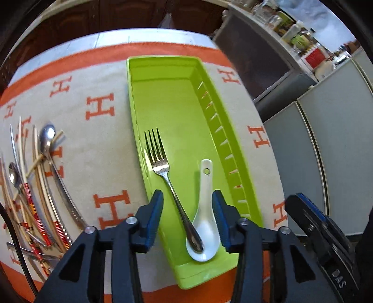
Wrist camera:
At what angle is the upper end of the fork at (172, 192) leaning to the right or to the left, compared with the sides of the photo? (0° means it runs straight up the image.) 23 degrees to the left
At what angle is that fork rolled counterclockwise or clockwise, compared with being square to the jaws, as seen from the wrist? 27 degrees counterclockwise
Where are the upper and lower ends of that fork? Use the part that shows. (148, 130) and (201, 252)
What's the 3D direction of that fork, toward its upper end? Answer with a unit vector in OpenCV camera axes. [-0.40, -0.88, 0.25]
